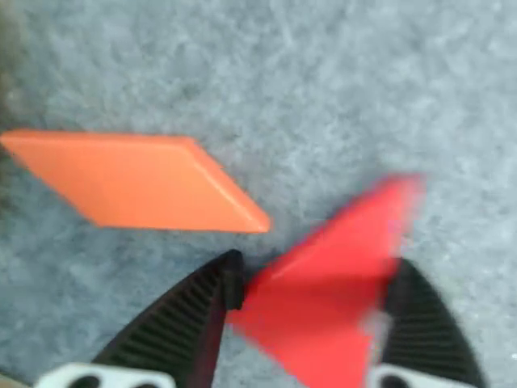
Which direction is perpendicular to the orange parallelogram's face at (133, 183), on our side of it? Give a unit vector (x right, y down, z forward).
(-0.06, 0.42, -0.91)
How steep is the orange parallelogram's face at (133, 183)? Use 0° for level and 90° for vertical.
2 degrees.
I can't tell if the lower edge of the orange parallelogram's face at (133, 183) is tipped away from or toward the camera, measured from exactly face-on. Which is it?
Away from the camera.
